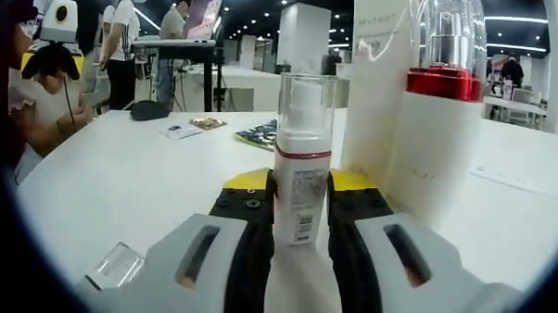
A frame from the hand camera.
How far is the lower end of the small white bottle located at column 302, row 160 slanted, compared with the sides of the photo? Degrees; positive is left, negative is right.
4
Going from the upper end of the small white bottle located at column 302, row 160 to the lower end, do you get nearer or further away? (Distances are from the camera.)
Further away
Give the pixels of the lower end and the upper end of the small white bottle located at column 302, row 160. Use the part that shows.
column 297, row 245 and column 307, row 74
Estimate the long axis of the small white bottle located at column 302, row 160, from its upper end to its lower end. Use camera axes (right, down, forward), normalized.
(-0.04, 0.95, 0.30)
